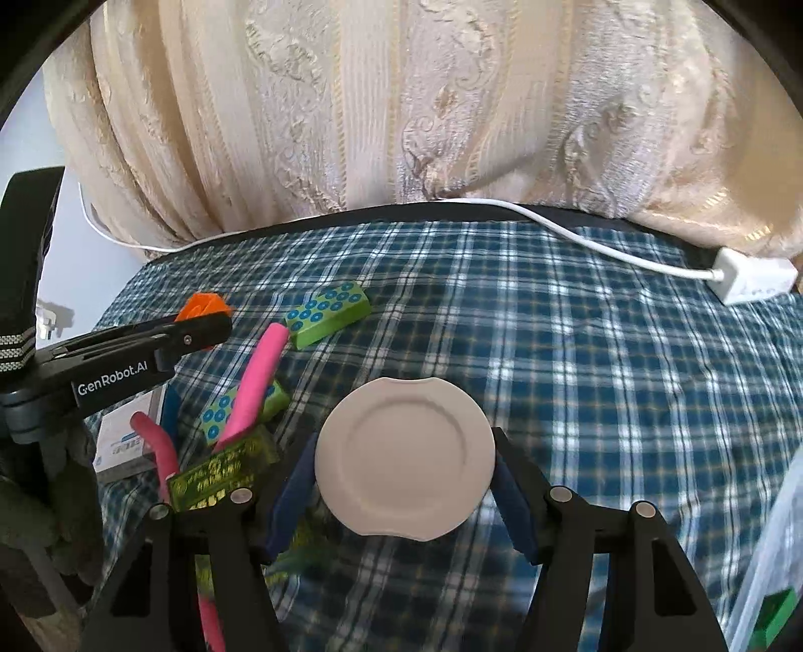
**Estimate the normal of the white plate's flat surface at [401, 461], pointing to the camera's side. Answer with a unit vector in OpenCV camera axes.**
(-0.10, -0.66, -0.75)

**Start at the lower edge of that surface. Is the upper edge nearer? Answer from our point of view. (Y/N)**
N

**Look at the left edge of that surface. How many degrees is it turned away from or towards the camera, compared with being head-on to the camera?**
6 degrees away from the camera

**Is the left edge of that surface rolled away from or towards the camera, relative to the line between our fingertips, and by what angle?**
6 degrees away from the camera

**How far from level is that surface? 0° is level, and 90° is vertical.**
6 degrees

